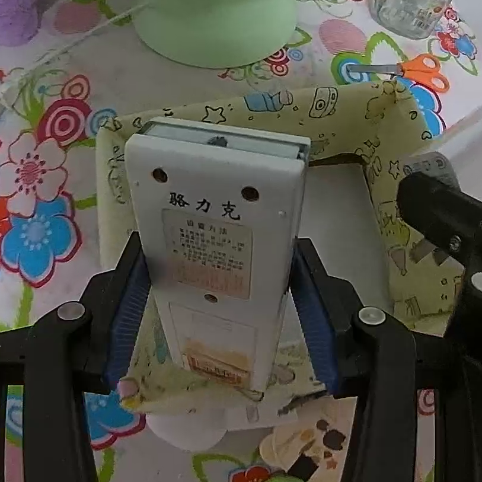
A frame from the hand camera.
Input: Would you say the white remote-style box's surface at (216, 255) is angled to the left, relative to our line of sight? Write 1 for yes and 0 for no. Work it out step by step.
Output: Normal (right, down, forward): x=-0.26, y=0.66, z=-0.70
Result: 1
